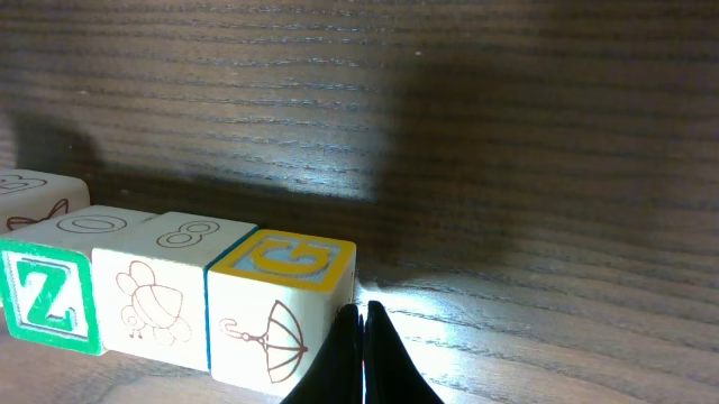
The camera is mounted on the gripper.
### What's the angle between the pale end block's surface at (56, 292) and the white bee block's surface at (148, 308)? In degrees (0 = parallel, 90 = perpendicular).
2 deg

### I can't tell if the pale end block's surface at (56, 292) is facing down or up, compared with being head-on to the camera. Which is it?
down

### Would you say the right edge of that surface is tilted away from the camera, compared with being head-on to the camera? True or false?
false

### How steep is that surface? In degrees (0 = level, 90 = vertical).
2 deg

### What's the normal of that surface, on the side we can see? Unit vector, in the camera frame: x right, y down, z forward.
(-0.15, 0.25, -0.96)

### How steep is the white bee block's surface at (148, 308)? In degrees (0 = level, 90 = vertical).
2 deg

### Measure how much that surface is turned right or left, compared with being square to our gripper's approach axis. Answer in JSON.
{"direction": "left", "degrees": 10}

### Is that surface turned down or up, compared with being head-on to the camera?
down

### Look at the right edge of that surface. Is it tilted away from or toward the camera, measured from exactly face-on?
toward

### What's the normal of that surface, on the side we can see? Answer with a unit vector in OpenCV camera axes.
(-0.17, 0.23, -0.96)

